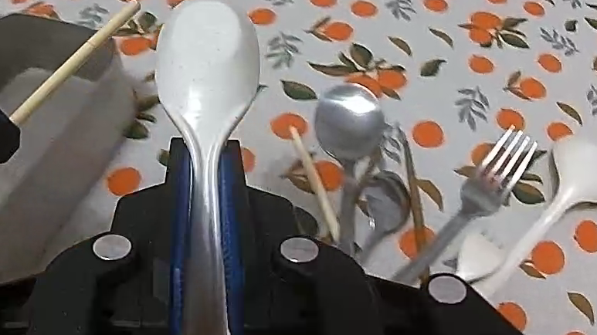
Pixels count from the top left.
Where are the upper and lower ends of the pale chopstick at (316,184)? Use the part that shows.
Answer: (291,127) and (339,240)
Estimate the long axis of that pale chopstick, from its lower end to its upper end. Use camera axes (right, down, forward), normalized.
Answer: [-0.34, -0.81, 0.47]
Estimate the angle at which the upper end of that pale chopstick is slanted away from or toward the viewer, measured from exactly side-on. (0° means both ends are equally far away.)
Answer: away by 26°
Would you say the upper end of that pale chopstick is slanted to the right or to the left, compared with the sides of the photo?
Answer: left
